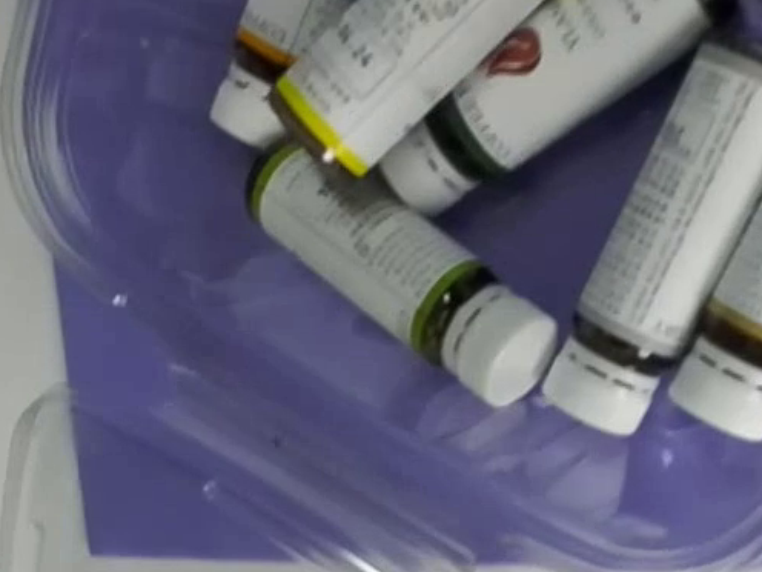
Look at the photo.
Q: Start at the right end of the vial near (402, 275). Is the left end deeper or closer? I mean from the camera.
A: Deeper
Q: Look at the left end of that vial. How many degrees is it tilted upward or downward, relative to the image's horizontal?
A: Up by 36 degrees
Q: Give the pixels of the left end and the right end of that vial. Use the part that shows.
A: (254, 167) and (541, 377)
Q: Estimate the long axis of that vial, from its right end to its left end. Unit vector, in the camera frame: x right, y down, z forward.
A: [-0.70, -0.51, 0.50]
